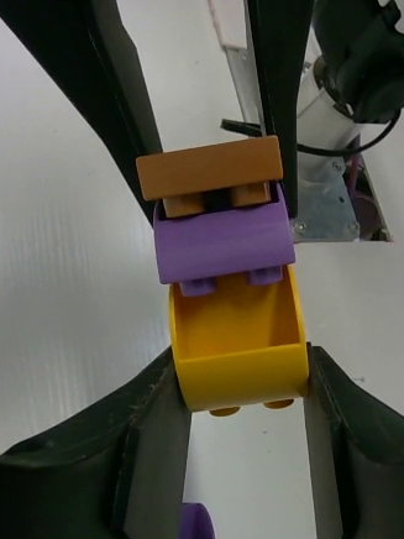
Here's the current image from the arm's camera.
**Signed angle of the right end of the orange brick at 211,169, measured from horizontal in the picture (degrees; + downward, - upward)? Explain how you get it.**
Ends: right 280,157; left 140,181
Result: -10

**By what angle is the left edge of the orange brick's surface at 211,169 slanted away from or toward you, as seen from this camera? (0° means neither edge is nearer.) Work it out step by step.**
Normal (right, down, forward): [-0.07, 0.14, -0.99]
Result: Away from me by 3 degrees.

